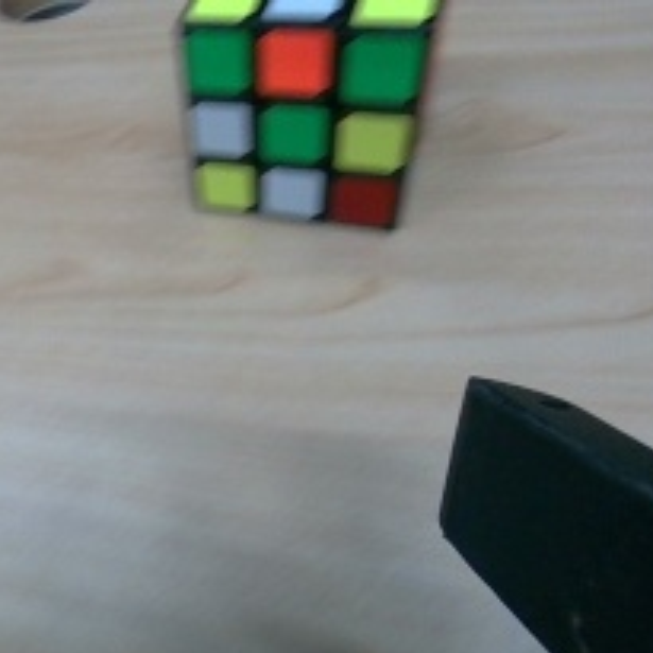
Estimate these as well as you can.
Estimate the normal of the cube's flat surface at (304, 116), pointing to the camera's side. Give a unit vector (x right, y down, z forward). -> (-0.19, 0.67, -0.72)
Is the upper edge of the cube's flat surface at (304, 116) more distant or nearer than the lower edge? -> nearer
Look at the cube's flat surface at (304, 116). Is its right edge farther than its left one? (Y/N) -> N
